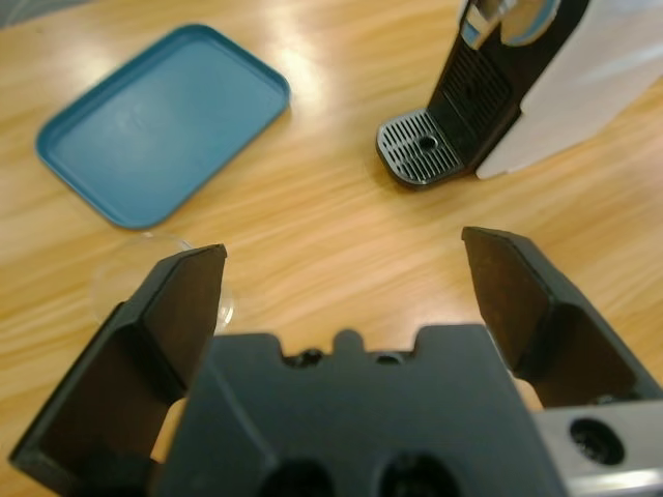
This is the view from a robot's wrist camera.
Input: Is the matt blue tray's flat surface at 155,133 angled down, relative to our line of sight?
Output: no
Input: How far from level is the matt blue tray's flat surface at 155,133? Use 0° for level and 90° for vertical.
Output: 1 deg
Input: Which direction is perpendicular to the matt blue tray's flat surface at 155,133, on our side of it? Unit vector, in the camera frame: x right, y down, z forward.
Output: (0.08, -0.33, -0.94)
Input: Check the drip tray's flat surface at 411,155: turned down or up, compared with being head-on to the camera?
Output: up
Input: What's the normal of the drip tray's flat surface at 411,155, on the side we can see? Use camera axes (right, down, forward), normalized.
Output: (0.06, -0.33, -0.94)
